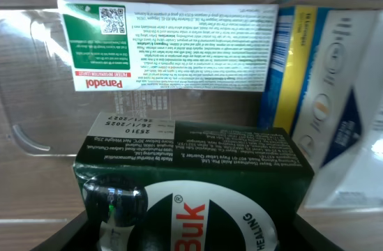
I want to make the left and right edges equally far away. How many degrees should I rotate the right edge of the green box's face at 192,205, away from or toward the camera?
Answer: turn it 4° toward the camera
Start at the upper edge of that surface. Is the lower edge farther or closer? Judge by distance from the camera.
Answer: farther
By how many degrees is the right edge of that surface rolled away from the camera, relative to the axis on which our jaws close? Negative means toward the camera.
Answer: 3
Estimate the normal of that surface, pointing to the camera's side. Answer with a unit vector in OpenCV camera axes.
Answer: x=0.05, y=0.34, z=-0.94
